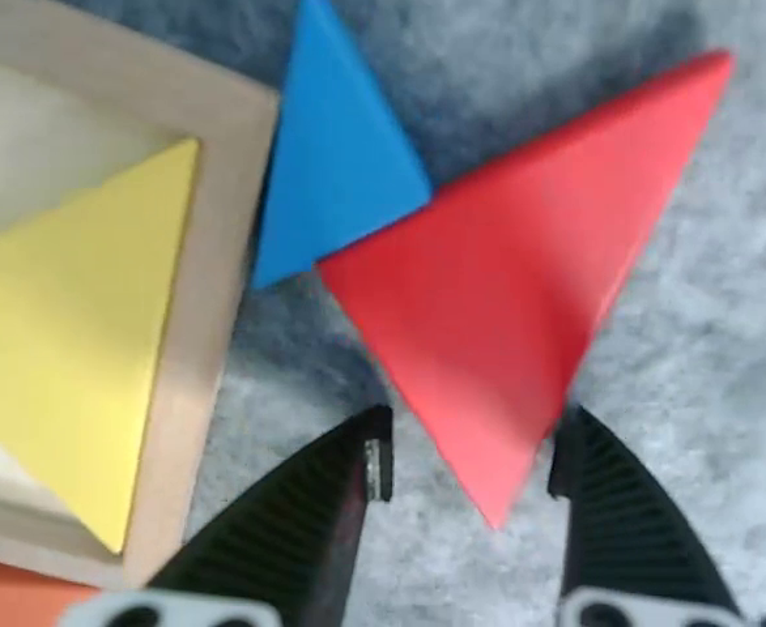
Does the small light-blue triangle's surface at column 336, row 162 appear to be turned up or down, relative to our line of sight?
Down
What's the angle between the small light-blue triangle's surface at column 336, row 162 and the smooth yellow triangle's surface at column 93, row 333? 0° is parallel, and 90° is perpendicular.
7°
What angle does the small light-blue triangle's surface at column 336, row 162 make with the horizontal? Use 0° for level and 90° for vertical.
9°
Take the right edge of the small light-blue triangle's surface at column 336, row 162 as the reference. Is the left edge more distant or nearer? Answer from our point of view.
More distant
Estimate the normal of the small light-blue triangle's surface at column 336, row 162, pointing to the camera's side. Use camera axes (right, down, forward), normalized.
x=-0.19, y=0.51, z=-0.84
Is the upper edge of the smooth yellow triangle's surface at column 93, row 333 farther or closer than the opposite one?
Closer
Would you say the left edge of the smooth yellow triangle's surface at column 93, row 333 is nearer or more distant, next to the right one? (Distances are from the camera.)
More distant
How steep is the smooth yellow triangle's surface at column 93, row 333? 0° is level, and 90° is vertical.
3°
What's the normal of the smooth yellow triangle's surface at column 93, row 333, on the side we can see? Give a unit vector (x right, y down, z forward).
x=-0.09, y=0.46, z=-0.88
